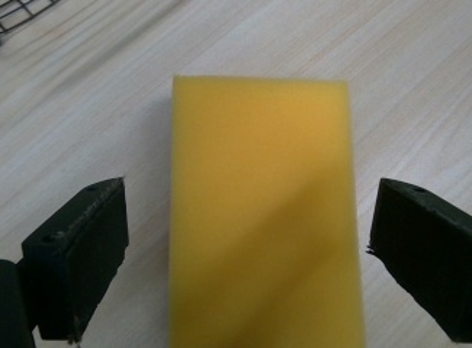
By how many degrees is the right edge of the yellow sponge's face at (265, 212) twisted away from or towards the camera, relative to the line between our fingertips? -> Away from the camera by 4°.
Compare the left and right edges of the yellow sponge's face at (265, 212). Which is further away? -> The right edge.
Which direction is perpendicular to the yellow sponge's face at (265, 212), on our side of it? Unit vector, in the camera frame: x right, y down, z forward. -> (0.10, -0.14, -0.99)
